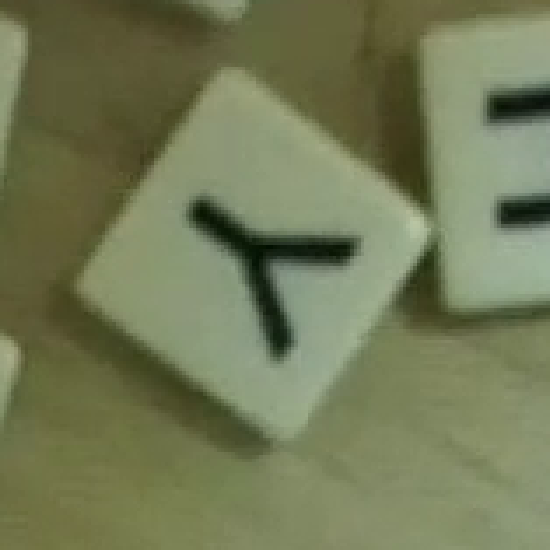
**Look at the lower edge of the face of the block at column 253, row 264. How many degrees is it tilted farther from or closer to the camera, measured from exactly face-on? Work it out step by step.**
Normal (right, down, forward): (0.03, -0.08, -1.00)
Result: closer by 5°

